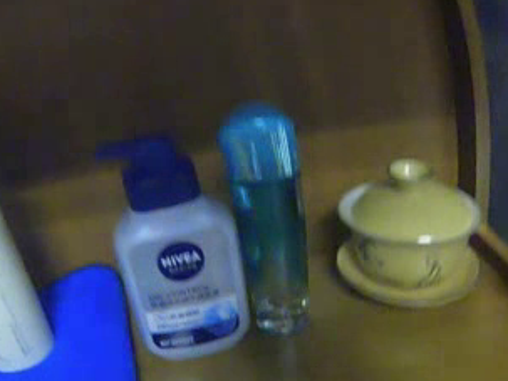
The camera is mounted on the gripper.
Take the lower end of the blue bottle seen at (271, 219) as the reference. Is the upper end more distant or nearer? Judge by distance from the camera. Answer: nearer
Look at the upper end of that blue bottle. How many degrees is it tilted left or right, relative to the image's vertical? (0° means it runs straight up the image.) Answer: 7 degrees left
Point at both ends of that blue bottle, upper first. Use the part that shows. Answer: (252, 104) and (280, 335)
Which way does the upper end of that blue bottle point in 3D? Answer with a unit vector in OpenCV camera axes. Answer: [-0.10, -0.93, -0.35]
